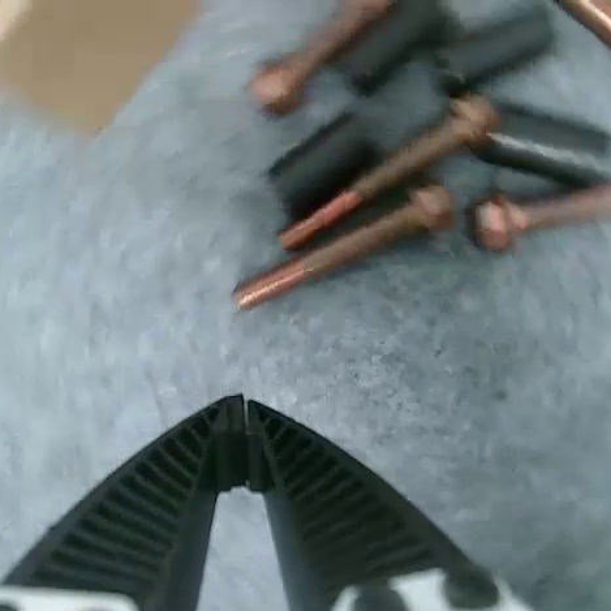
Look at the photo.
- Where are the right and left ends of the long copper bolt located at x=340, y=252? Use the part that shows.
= x=452, y=199 and x=235, y=301
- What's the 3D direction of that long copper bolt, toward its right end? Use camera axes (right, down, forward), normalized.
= x=0.90, y=-0.41, z=-0.16
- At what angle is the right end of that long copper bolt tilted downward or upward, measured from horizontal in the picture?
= 25 deg up.
